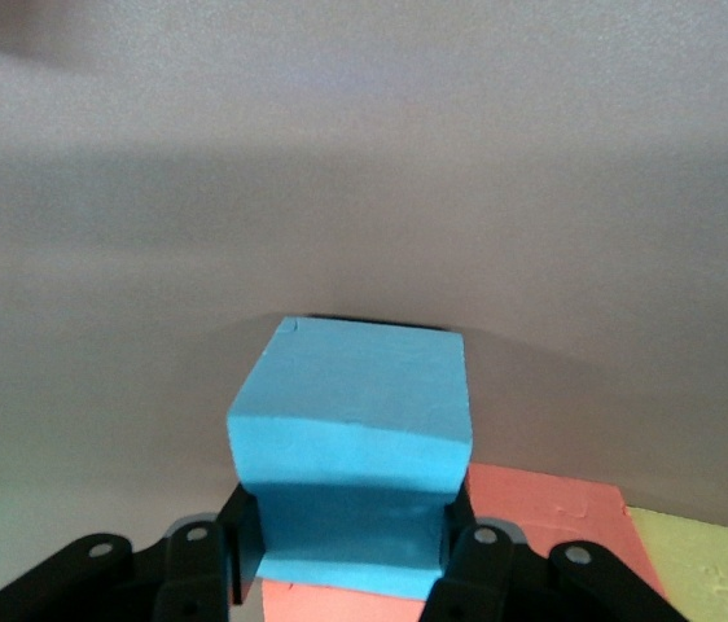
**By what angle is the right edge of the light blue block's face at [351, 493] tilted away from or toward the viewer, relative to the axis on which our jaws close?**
Toward the viewer by 5°.

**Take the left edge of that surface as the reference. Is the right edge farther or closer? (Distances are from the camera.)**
Closer.

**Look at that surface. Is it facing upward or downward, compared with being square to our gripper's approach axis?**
Downward.

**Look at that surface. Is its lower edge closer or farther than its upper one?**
Farther.

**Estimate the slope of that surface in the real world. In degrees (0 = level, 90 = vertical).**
1°.

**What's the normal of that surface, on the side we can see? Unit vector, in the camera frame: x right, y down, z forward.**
x=-0.12, y=0.41, z=-0.90

